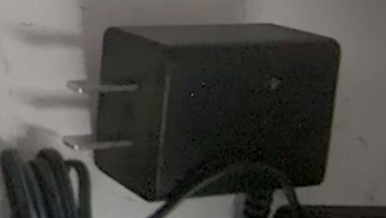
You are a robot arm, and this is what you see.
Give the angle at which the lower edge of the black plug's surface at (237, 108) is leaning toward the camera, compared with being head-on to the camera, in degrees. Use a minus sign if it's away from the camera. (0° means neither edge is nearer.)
-4

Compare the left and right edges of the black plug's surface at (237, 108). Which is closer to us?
Left

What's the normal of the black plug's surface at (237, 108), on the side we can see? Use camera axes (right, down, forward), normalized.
x=0.61, y=0.05, z=-0.79

